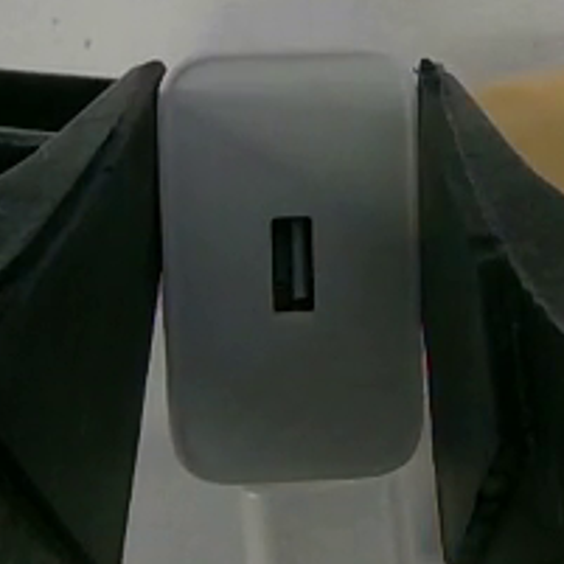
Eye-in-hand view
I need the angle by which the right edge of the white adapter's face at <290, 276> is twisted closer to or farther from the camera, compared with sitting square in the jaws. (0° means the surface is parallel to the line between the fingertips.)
2° farther
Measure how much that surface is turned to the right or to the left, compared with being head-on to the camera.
1° left
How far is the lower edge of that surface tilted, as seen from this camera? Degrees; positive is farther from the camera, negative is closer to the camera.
19
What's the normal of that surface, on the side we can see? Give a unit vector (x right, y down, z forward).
x=-0.02, y=0.34, z=-0.94
